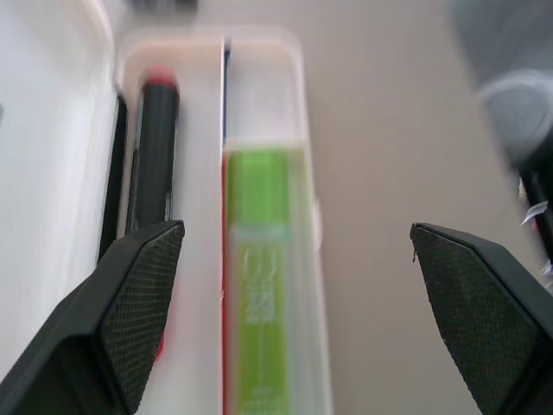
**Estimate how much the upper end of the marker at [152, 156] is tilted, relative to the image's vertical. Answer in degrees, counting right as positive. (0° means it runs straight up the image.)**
4

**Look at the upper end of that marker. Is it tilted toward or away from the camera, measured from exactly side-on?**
Away

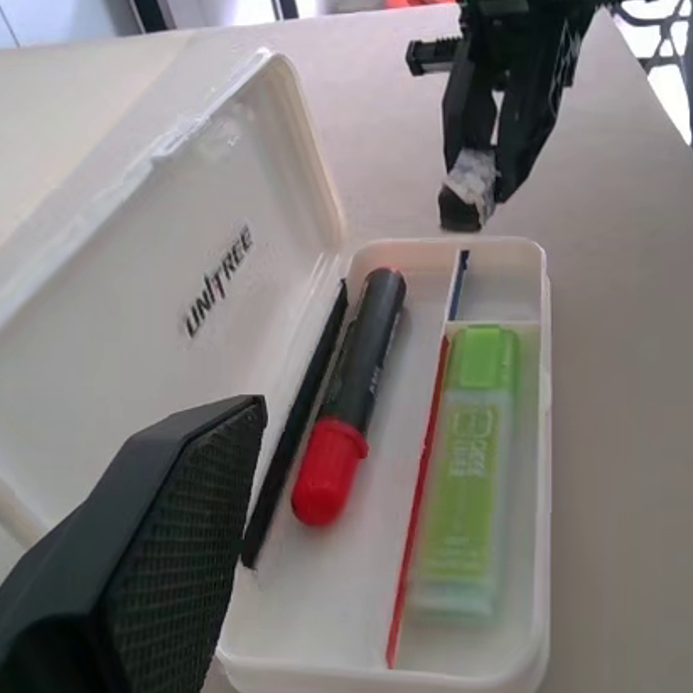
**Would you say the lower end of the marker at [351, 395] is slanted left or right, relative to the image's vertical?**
Left

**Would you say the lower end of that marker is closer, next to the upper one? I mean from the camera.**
Yes

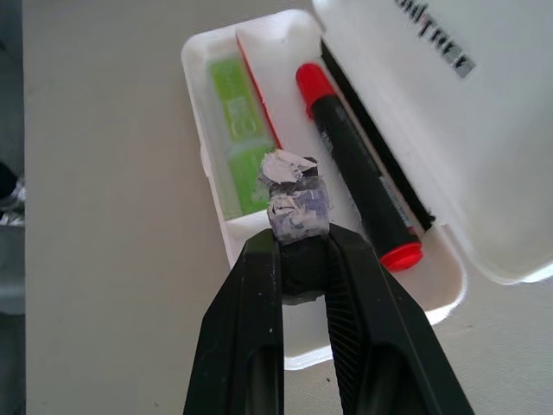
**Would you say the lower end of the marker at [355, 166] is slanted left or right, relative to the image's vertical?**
Right

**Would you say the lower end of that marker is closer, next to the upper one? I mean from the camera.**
Yes

